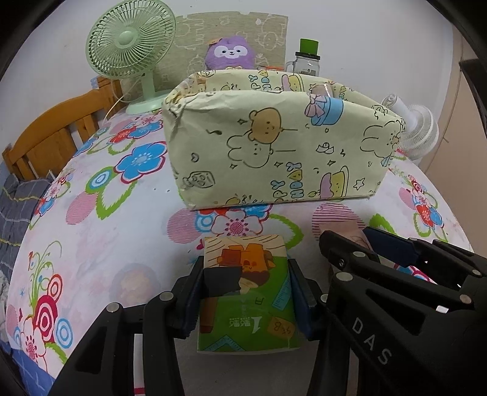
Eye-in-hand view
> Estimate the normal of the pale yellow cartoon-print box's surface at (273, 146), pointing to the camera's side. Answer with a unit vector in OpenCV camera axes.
(0.15, 0.72, -0.68)
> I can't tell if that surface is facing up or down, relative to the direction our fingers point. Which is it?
down
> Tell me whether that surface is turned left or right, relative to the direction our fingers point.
right
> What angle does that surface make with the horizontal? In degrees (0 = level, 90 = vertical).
89°
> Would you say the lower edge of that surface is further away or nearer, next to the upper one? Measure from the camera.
further away
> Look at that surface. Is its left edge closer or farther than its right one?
closer
